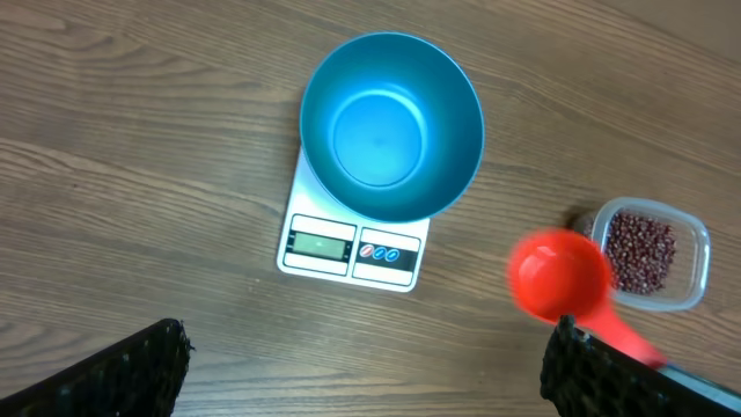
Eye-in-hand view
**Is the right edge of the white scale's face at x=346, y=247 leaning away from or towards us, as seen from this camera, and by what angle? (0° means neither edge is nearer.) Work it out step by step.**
Normal (right, down, forward): [0.21, 0.08, -0.98]
Result: Away by 8 deg

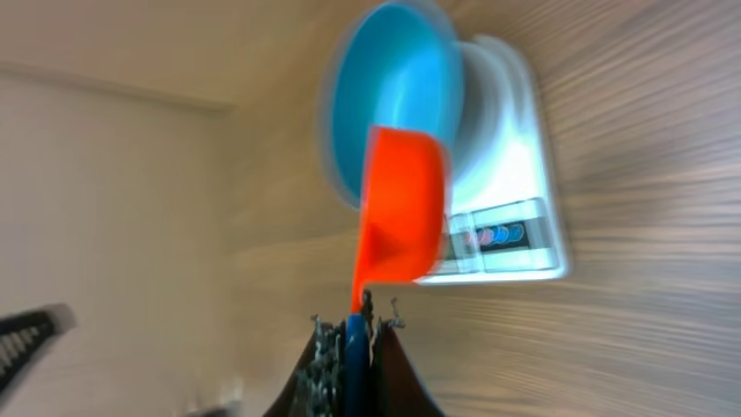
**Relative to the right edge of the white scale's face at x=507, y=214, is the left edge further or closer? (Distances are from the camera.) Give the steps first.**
Normal (right, down, forward): [-0.79, 0.10, -0.61]
Result: Further

